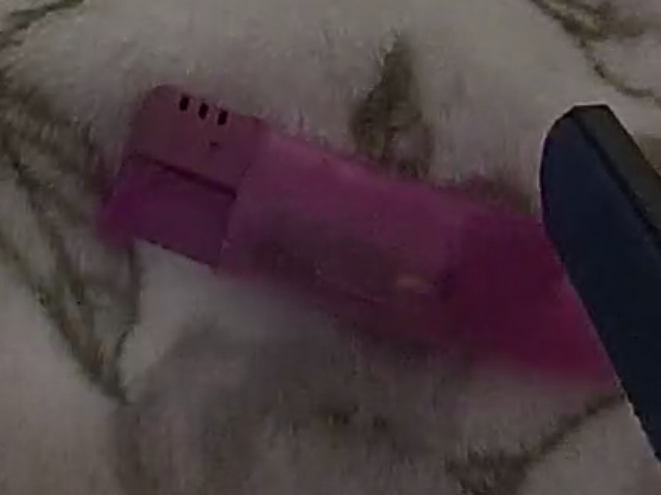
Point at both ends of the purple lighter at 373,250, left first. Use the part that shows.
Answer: 123,140 and 627,344
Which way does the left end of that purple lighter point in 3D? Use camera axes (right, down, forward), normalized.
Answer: [-0.89, -0.39, -0.24]
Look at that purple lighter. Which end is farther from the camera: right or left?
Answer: Right
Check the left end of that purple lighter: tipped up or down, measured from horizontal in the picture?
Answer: Up
